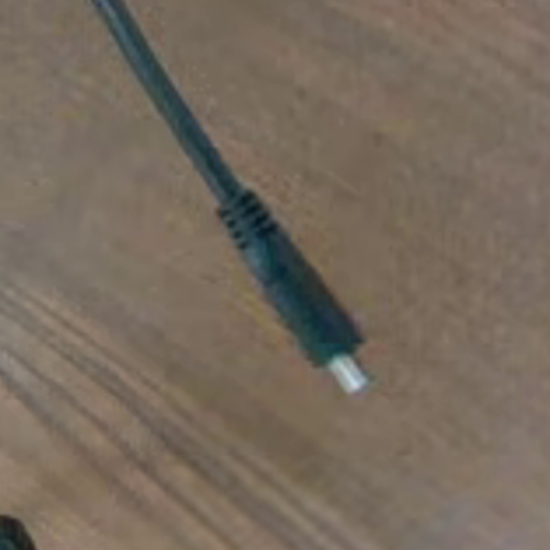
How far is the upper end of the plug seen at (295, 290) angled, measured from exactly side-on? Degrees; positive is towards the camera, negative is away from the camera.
-8

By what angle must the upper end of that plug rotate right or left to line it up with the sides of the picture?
turn it 35 degrees right

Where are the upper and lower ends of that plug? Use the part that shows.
(230, 197) and (363, 388)

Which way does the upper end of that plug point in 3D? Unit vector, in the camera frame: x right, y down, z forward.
(-0.55, -0.82, 0.15)

